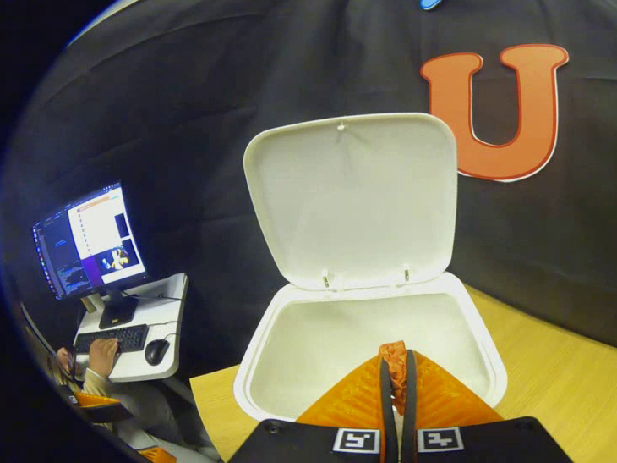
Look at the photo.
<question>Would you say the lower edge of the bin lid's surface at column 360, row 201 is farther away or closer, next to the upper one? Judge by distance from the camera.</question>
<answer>farther away</answer>
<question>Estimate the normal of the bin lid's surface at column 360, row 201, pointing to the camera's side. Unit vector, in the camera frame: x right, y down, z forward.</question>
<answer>[-0.19, 0.51, -0.84]</answer>
